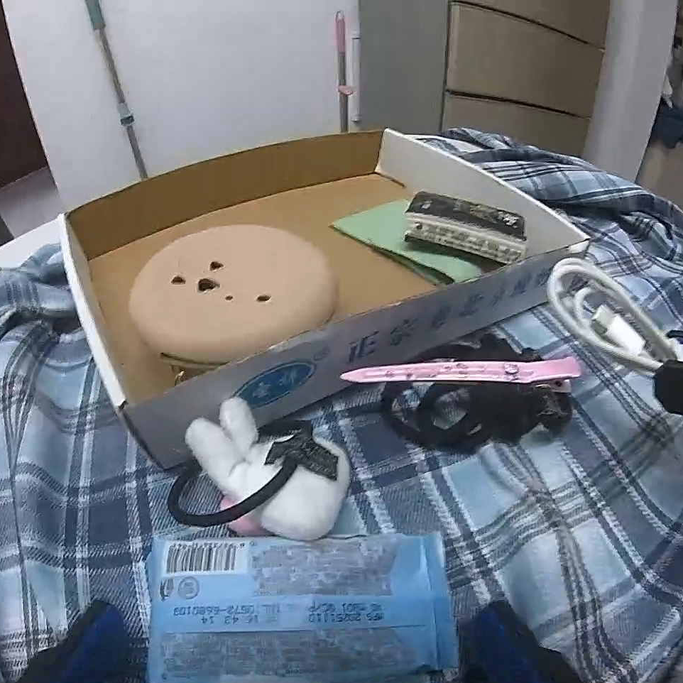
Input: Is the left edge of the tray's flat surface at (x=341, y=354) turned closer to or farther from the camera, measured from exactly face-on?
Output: Closer
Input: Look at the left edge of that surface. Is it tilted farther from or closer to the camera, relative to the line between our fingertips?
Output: Closer
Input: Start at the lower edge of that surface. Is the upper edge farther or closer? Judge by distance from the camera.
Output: Closer
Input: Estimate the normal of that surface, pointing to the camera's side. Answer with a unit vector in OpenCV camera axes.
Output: [0.54, 0.62, -0.56]
